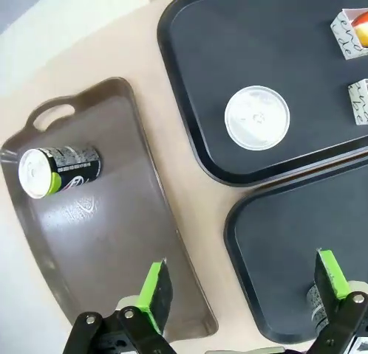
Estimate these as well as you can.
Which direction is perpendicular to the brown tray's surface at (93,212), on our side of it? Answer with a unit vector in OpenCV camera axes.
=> [-0.24, 0.18, -0.95]
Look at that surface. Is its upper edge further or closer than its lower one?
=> closer
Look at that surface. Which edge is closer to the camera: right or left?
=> right
